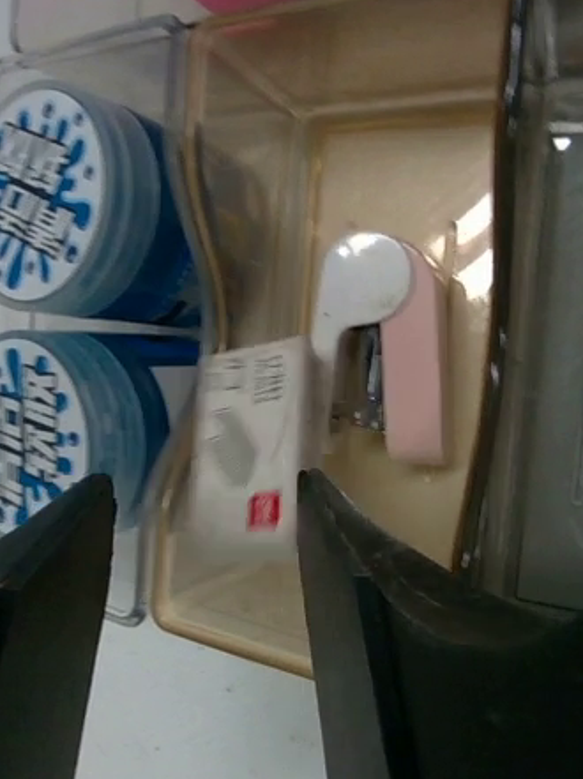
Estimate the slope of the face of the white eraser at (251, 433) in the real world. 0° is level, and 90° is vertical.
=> 12 deg
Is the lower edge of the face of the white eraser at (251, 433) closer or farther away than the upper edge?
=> closer
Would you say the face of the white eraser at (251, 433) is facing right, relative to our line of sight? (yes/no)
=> no
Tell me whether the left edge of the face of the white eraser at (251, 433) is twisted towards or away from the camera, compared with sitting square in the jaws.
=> away from the camera
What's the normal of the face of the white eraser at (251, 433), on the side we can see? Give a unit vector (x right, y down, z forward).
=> [-0.36, -0.20, -0.91]
